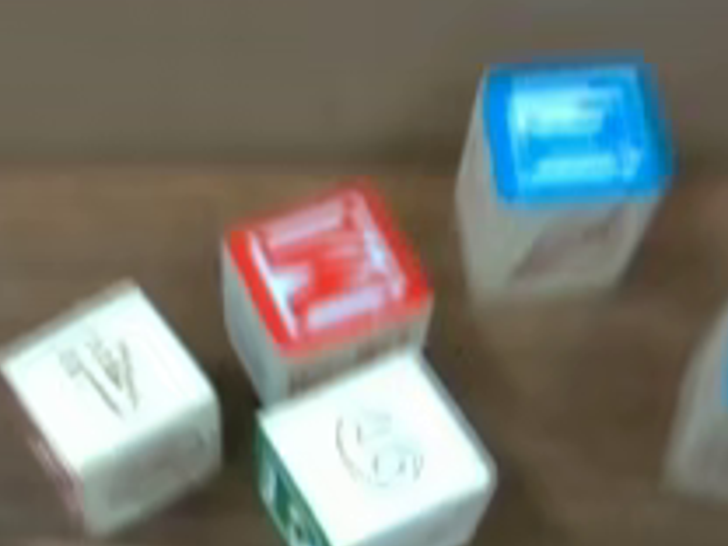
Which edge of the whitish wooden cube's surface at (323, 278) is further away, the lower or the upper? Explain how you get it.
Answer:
Normal (right, down, forward): x=0.05, y=-0.57, z=-0.82
Result: Upper.
